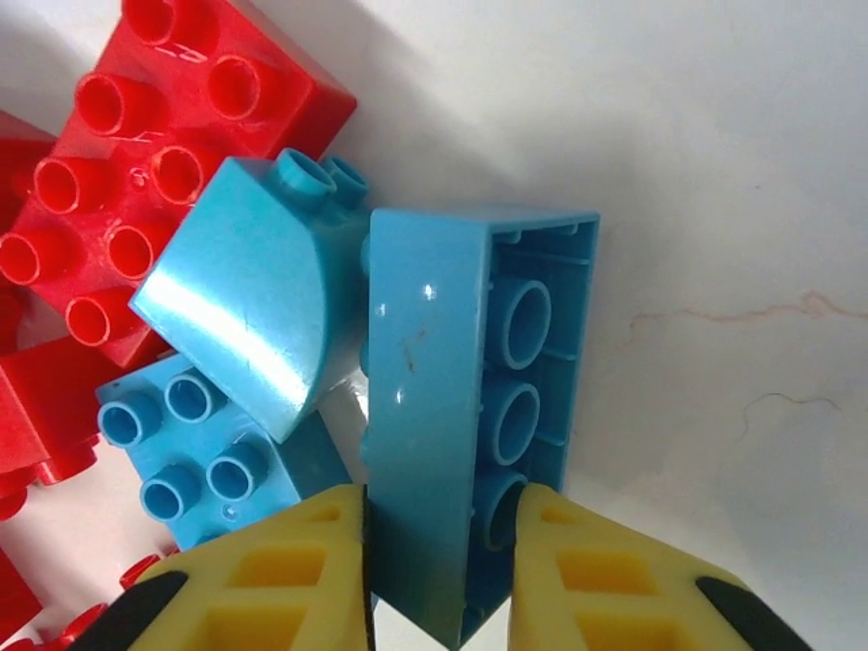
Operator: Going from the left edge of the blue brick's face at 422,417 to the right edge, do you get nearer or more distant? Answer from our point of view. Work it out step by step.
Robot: Normal (right, down, forward): x=-0.44, y=0.23, z=-0.87
Result: nearer
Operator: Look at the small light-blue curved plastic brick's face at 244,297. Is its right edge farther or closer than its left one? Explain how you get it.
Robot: Normal (right, down, forward): x=-0.18, y=0.23, z=-0.96
Result: closer
